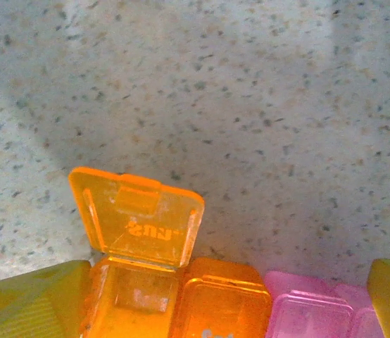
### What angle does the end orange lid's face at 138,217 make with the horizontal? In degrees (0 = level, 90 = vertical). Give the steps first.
Normal (right, down, forward): (-0.08, 0.29, -0.95)
Up: (-0.03, 0.05, -1.00)
Result: 14°

